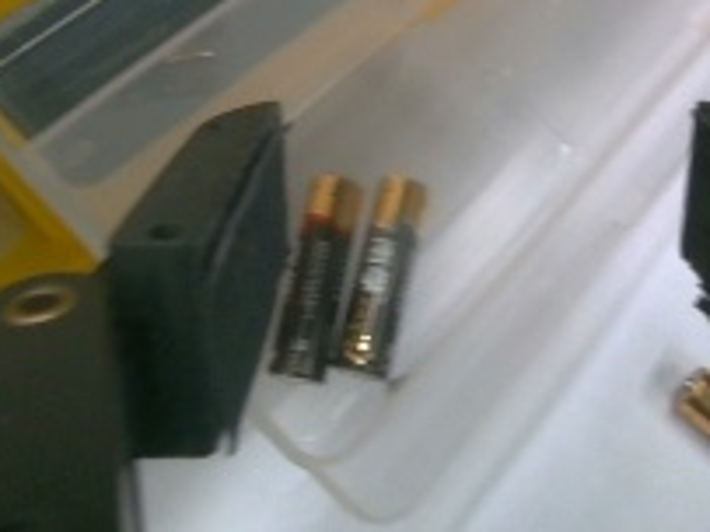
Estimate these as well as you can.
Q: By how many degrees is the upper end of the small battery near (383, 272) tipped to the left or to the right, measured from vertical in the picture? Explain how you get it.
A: Ends: upper (406, 178); lower (359, 372)
Result: right by 14 deg
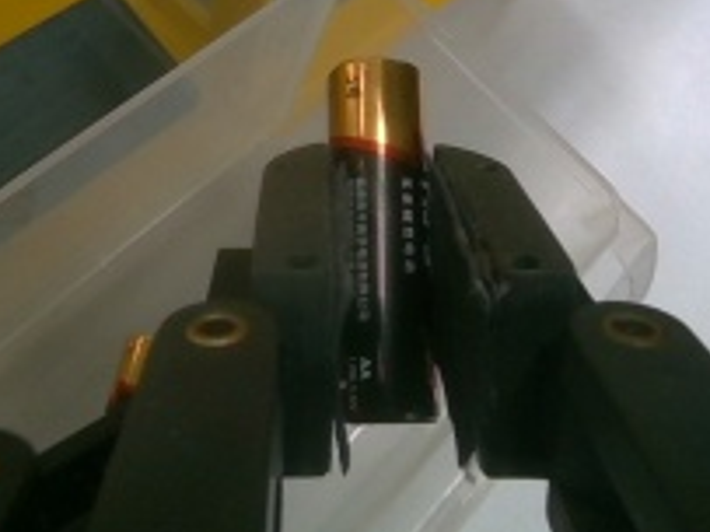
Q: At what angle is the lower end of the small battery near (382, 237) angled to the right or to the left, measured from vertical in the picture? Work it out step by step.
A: Ends: lower (392, 422); upper (373, 59)
Result: right by 3 deg
